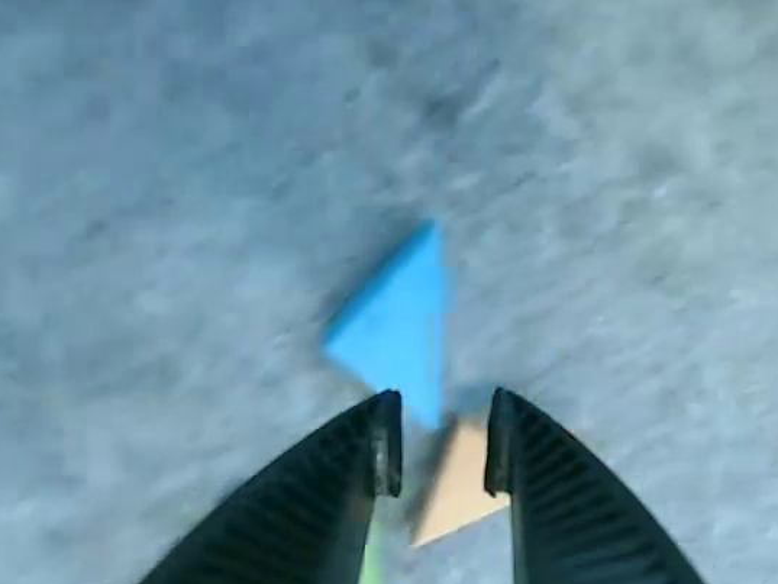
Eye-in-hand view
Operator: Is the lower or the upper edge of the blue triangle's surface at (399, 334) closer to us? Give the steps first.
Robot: Normal (right, down, forward): x=0.18, y=0.30, z=-0.94
Result: the upper edge
